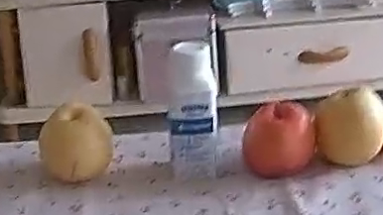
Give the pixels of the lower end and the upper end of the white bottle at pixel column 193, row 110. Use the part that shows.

column 194, row 179 and column 190, row 40

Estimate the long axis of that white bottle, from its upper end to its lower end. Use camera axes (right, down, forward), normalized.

[0.03, 0.95, 0.31]

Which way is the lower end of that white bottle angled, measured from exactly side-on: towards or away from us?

away from us

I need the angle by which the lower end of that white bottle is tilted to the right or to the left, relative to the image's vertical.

to the right by 2 degrees

